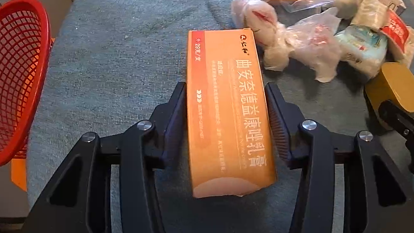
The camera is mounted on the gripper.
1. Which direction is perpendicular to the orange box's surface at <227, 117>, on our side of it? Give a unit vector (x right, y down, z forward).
(-0.03, -0.24, -0.97)
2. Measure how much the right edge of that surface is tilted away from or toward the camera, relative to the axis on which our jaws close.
3° away
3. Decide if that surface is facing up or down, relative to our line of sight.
Up
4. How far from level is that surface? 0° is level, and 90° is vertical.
7°
